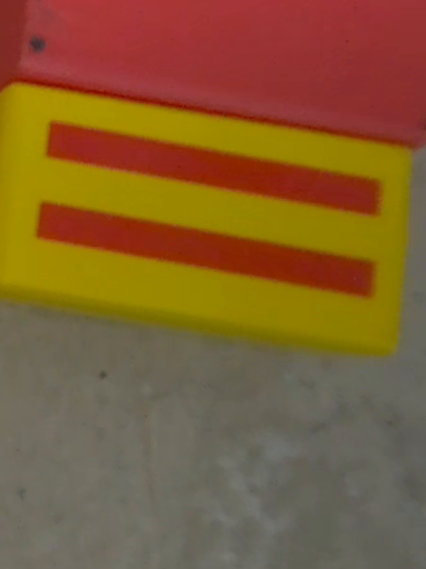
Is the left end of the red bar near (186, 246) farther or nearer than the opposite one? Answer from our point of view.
Nearer
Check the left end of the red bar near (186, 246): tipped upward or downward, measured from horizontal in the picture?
Up
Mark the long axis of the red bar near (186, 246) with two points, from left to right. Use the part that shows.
(37, 219) and (377, 280)
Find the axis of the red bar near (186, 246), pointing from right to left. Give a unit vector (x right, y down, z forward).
x=-0.77, y=-0.17, z=-0.62
